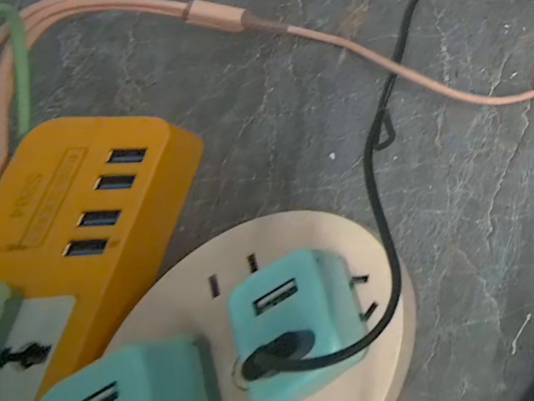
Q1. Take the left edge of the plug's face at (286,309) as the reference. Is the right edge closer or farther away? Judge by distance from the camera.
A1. closer

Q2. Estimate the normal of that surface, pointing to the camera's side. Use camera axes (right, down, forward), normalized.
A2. [-0.34, -0.23, -0.91]

